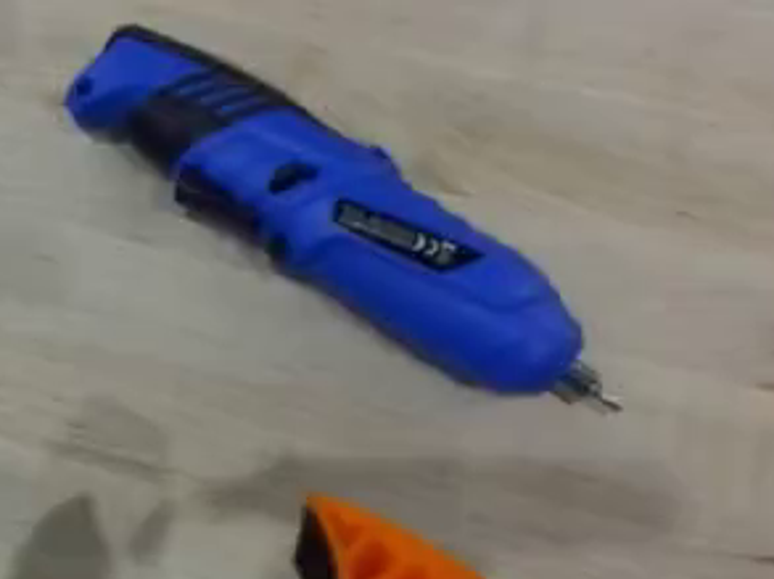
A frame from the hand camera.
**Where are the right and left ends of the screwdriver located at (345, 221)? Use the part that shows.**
(613, 409) and (92, 45)

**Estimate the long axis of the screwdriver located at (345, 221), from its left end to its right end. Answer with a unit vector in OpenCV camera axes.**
(0.80, 0.60, -0.02)

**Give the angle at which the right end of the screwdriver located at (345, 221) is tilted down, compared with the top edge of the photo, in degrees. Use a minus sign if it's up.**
35

